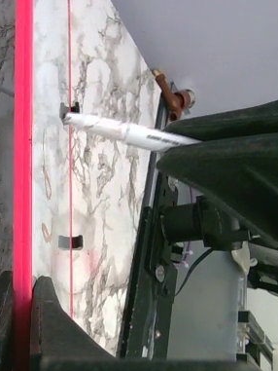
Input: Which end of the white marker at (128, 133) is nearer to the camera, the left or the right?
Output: left
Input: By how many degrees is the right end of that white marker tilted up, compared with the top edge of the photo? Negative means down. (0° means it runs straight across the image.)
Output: -13
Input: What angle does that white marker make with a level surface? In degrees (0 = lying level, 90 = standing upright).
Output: 43°
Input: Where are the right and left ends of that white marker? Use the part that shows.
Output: (197, 149) and (63, 118)
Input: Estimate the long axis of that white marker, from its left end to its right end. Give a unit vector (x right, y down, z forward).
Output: (0.94, 0.22, 0.27)
